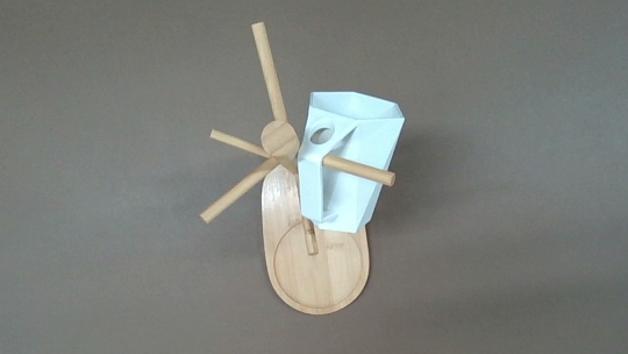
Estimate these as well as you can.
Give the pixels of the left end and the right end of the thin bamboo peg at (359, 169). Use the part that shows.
(323, 158) and (394, 180)

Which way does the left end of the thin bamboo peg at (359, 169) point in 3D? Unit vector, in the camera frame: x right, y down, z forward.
[-0.85, -0.27, 0.46]

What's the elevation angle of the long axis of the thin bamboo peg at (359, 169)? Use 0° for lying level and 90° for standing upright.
23 degrees

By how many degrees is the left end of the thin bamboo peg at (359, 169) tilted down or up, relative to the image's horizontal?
up by 17 degrees

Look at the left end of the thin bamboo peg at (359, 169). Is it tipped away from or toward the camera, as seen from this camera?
away from the camera

